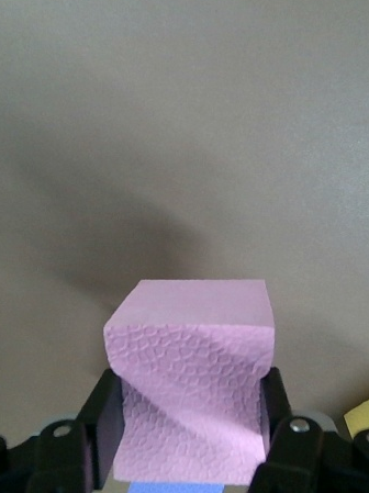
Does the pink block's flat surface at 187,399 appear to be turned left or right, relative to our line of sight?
Left.
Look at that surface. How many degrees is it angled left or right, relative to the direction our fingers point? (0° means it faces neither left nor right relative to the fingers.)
Left by 4°.
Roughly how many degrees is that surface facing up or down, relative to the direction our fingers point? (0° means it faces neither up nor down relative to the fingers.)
Down by 2°.
